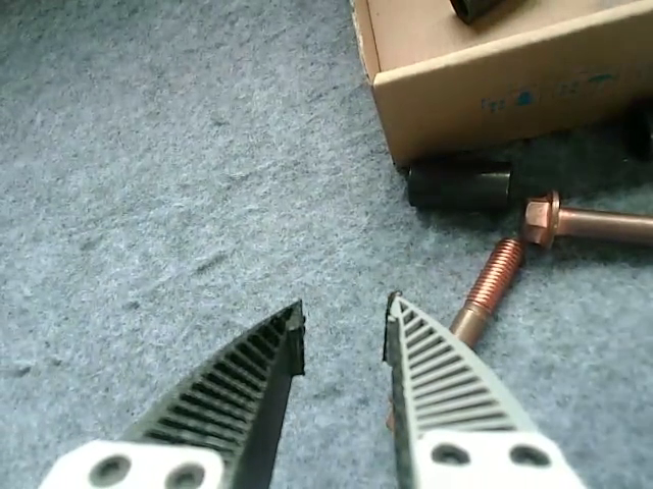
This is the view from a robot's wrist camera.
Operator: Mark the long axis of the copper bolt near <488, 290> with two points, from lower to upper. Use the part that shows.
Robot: <460, 341> and <516, 239>
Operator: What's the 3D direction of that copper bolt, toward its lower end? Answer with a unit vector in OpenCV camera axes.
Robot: x=-0.54, y=0.81, z=-0.25
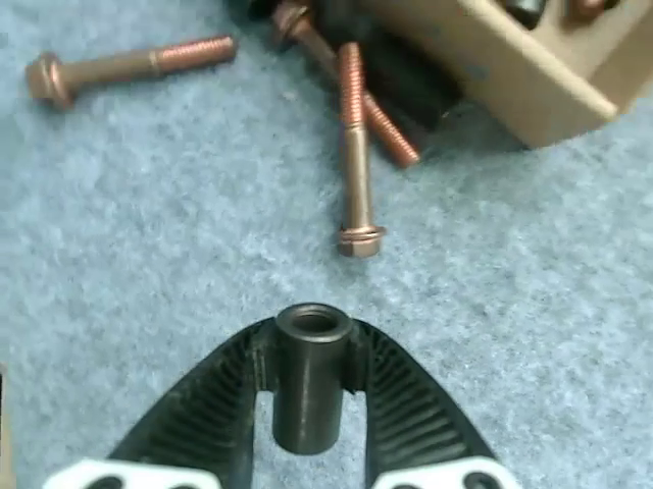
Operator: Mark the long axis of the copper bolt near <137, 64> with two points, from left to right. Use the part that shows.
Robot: <28, 86> and <236, 46>
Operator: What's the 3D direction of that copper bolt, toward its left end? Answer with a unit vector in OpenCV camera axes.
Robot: x=-0.98, y=0.22, z=-0.05
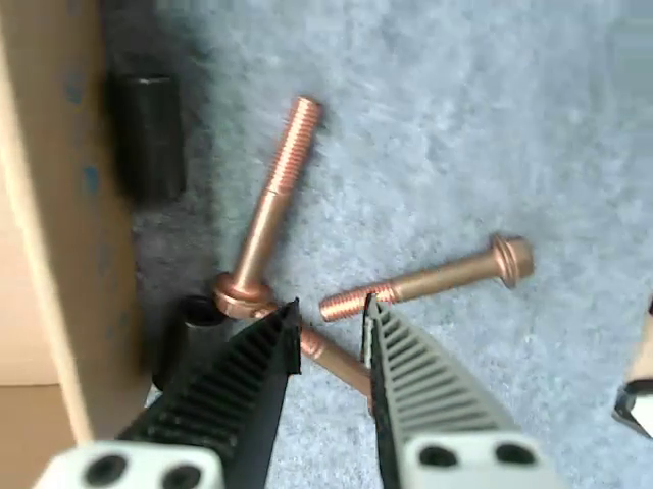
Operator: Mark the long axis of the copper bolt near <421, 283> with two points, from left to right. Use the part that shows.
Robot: <319, 308> and <533, 255>
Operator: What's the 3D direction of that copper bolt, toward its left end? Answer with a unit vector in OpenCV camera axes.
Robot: x=-0.96, y=0.25, z=0.10
